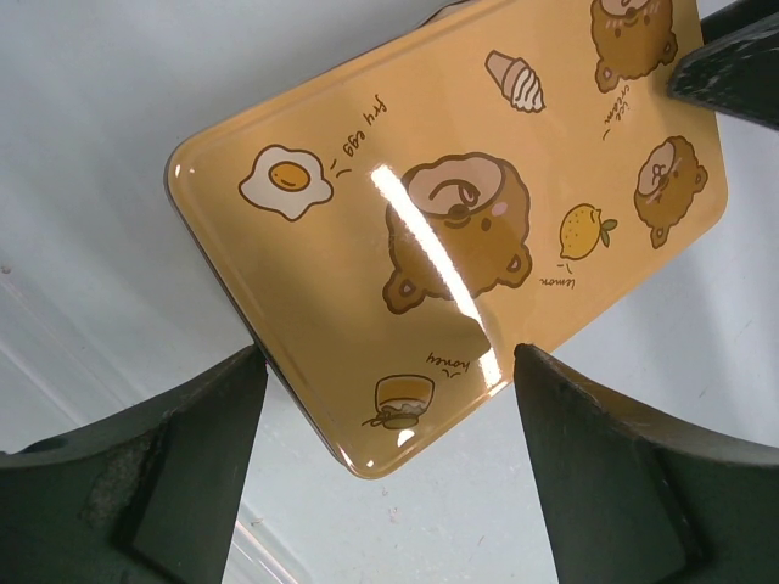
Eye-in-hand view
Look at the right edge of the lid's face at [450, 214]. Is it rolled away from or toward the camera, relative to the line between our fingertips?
Away
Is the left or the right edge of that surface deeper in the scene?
Right
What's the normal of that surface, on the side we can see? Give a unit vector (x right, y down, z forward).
x=0.41, y=0.20, z=-0.89
